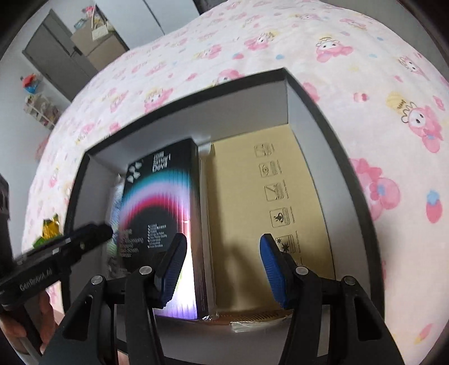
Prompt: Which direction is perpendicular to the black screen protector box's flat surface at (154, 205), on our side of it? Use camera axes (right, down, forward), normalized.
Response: x=-0.30, y=-0.44, z=-0.85

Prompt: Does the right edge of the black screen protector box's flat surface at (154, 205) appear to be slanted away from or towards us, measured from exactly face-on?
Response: Towards.

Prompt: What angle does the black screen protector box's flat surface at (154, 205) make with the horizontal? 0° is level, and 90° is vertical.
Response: 3 degrees.

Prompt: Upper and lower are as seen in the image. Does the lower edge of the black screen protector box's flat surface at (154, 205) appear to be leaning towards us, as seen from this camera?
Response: Yes.

